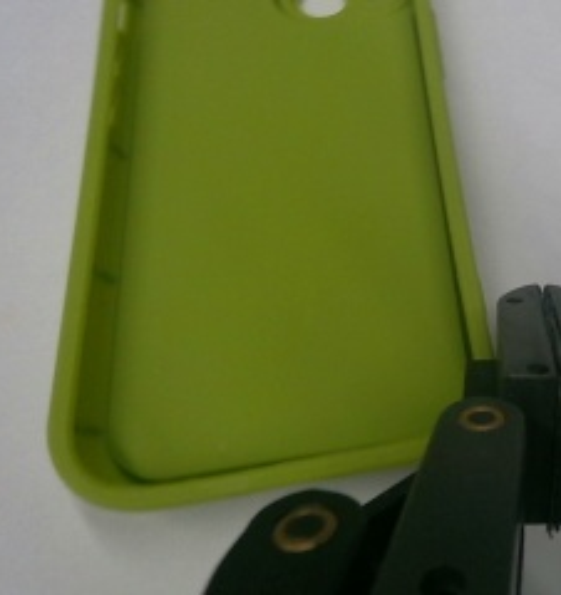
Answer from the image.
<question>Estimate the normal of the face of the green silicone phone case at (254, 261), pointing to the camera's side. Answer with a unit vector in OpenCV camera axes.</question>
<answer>x=-0.28, y=-0.35, z=-0.89</answer>
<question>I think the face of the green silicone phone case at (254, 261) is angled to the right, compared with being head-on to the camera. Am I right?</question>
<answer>Nope</answer>
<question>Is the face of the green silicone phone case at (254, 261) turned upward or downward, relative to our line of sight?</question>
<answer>Up</answer>
